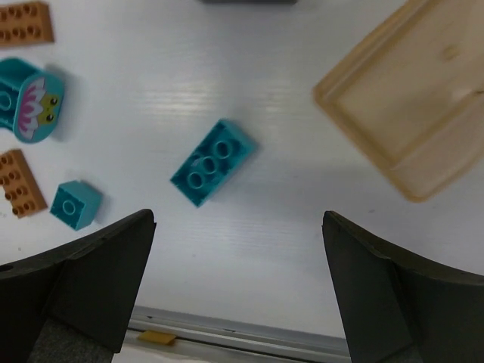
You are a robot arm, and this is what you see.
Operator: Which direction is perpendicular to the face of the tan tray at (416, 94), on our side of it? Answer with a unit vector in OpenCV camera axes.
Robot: [-0.27, 0.22, -0.94]
